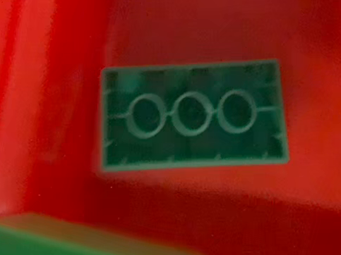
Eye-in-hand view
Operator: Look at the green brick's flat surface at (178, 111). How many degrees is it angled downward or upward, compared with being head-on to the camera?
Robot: down by 2°
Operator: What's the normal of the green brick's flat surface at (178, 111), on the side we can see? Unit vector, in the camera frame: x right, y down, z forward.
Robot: (-0.03, 0.06, -1.00)
